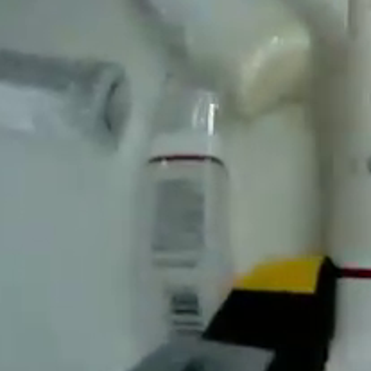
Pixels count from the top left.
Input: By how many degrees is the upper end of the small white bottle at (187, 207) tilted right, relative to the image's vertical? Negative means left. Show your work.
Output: Ends: upper (190, 79); lower (200, 334)
Result: -2
